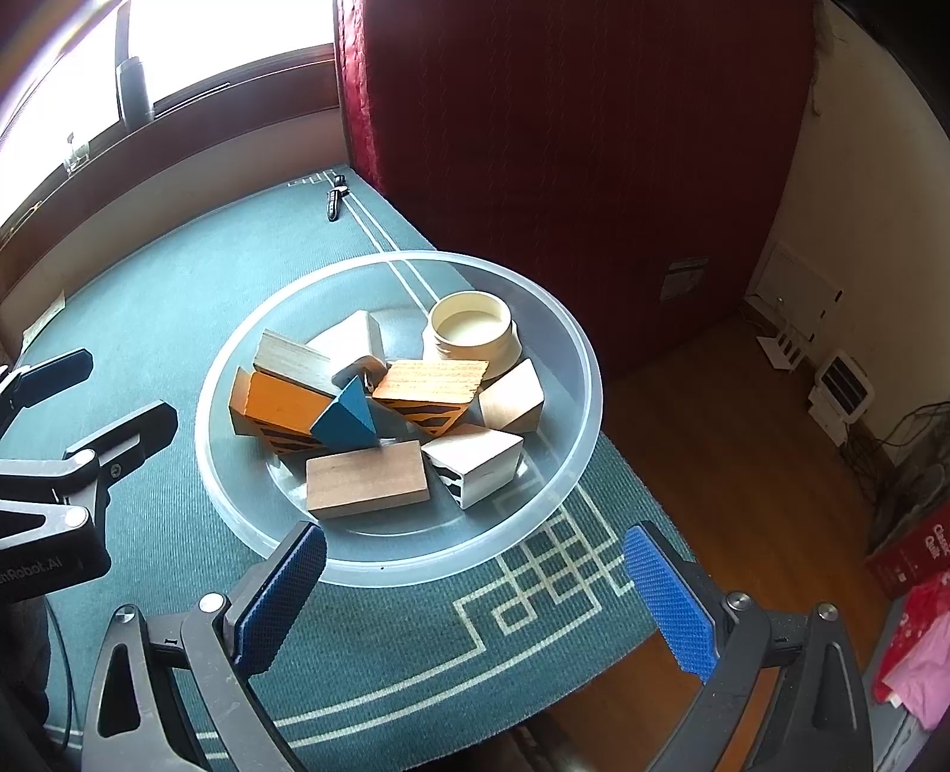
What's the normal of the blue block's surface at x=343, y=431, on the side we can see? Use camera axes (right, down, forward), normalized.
[-0.09, 0.42, -0.90]
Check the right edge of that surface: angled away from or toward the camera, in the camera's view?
toward
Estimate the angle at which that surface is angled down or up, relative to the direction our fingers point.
down by 15 degrees
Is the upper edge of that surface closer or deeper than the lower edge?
closer
